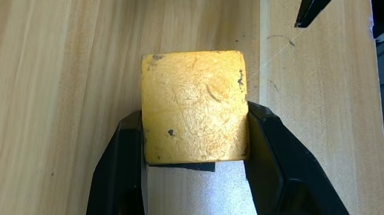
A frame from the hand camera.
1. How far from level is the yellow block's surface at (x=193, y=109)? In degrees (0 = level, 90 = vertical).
6 degrees
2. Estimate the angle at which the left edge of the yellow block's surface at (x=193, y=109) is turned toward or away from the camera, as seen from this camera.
6 degrees toward the camera
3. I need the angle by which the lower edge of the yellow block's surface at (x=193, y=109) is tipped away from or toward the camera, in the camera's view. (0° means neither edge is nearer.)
7 degrees toward the camera
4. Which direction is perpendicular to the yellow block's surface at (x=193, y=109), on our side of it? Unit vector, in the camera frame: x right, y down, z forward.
[0.11, -0.12, -0.99]
